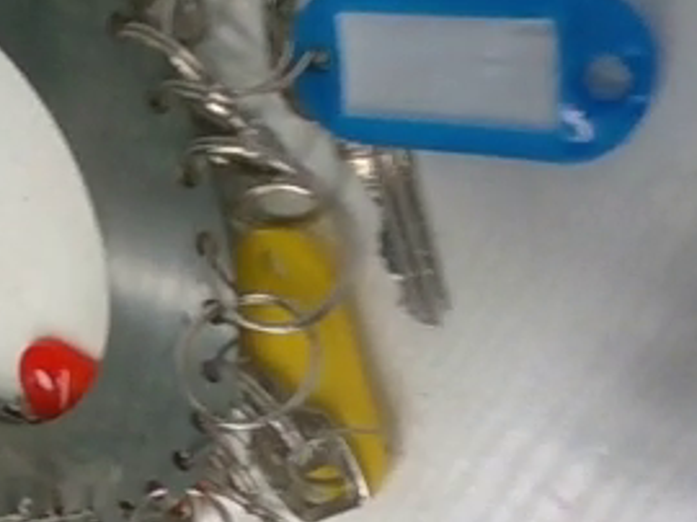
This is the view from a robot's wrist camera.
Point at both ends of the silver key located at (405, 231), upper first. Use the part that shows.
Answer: (377, 135) and (433, 325)
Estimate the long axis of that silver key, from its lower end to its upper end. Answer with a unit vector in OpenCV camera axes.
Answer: (-0.30, -0.92, -0.27)
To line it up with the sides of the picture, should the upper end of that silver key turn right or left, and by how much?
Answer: turn it 16° right
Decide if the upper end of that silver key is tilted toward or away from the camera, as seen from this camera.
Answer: toward
